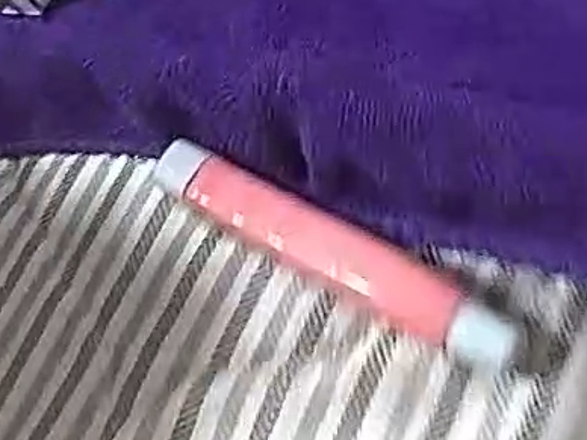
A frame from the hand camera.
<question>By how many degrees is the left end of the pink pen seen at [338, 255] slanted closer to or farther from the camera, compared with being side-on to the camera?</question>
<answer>27° farther.</answer>
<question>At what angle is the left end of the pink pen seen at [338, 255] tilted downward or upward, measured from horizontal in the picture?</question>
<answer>29° up.</answer>
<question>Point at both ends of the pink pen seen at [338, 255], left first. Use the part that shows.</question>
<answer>[162, 153] and [517, 354]</answer>
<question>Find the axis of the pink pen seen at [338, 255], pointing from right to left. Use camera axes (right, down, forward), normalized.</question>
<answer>[-0.76, -0.43, 0.48]</answer>
